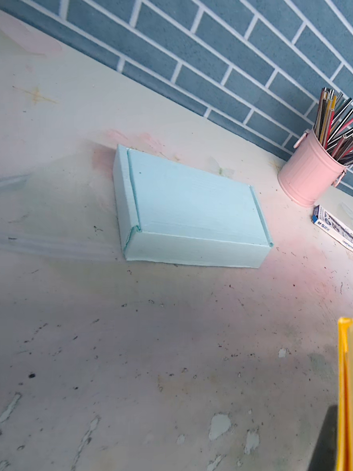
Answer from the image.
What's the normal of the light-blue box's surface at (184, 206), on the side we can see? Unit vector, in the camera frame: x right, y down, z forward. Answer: (0.33, -0.58, -0.75)
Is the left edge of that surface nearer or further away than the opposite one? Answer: Nearer
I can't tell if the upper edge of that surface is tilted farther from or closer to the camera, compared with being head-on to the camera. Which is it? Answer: Farther from the camera
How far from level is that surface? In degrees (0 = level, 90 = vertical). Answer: 1°
